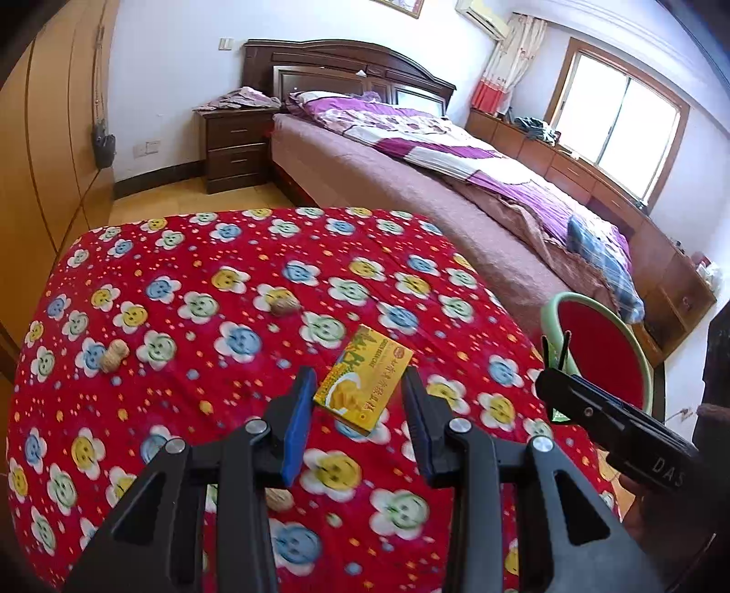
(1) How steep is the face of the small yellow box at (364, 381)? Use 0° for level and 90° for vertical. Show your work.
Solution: Normal (right, down, forward): x=0.11, y=-0.55, z=-0.83
Up: x=0.20, y=-0.70, z=-0.69
Result: 13°
